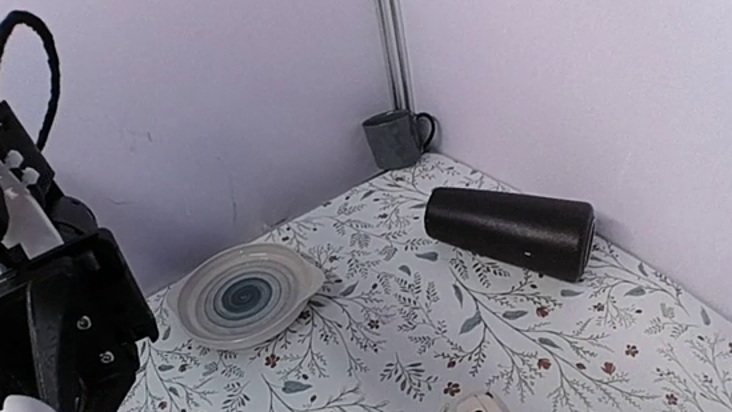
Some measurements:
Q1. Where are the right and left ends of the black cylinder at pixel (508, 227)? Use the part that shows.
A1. (591, 245) and (425, 211)

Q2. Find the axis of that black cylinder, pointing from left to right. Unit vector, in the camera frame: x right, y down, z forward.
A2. x=0.79, y=0.13, z=-0.60

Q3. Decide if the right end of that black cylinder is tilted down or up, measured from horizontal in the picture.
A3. down

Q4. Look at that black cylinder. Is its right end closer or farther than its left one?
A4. closer

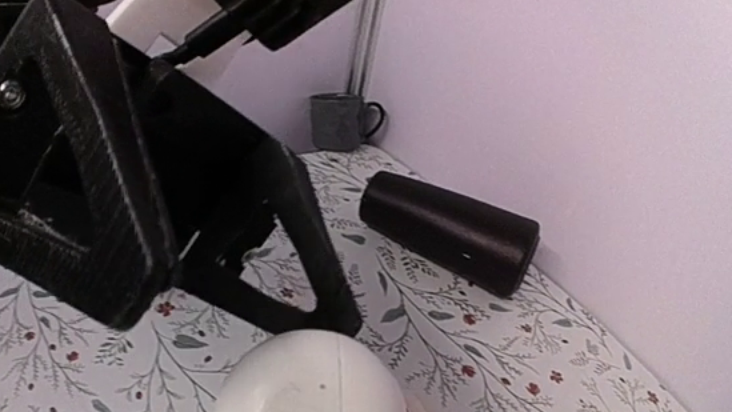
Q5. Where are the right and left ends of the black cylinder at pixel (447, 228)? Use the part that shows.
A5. (528, 266) and (364, 194)

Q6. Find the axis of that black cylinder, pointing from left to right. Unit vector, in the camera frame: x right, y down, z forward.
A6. x=0.84, y=0.35, z=-0.41

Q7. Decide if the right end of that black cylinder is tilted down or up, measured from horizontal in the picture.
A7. down

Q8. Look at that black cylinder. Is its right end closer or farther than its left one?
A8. closer

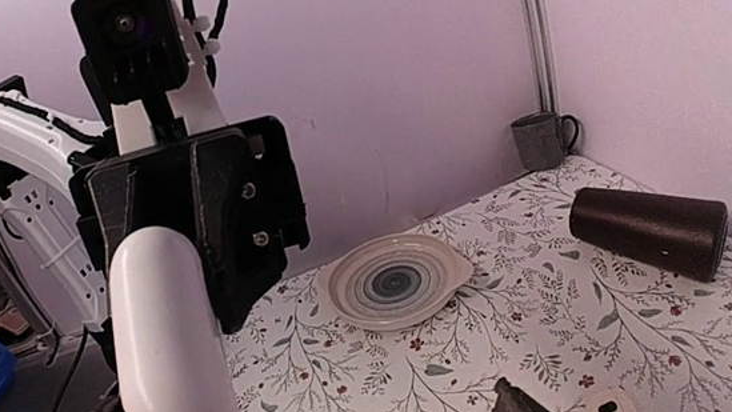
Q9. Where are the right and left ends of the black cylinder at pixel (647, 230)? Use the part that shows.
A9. (722, 251) and (571, 209)

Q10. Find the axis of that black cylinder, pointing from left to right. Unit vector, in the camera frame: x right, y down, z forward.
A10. x=0.57, y=0.21, z=-0.79

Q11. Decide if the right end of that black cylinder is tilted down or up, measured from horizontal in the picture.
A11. down

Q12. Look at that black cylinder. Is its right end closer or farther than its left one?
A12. closer

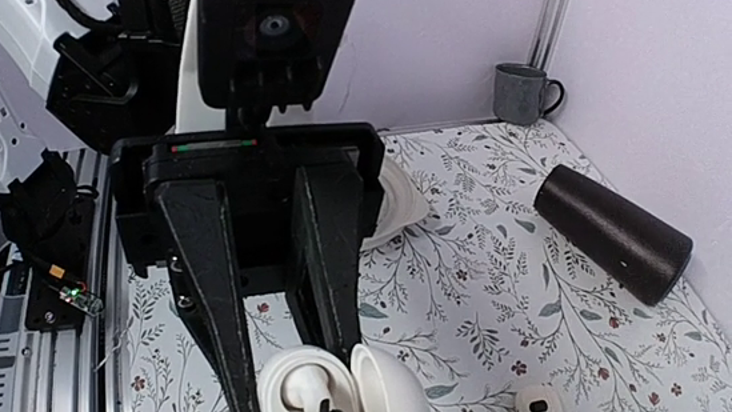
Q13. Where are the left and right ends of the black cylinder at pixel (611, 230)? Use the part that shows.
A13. (544, 182) and (677, 282)

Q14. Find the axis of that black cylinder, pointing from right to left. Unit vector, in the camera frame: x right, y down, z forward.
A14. x=-0.61, y=-0.55, z=0.57

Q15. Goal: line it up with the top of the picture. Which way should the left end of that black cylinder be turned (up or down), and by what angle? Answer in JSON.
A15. {"turn": "down", "degrees": 37}

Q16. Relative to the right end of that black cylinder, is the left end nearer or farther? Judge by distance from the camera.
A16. farther

